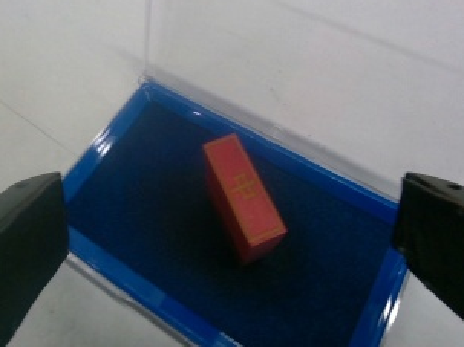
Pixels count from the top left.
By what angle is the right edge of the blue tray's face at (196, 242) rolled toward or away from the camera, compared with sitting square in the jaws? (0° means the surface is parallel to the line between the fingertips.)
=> toward the camera by 3 degrees
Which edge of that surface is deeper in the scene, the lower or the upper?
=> the upper edge
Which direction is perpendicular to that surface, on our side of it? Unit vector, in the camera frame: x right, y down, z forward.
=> x=0.04, y=-0.39, z=-0.92
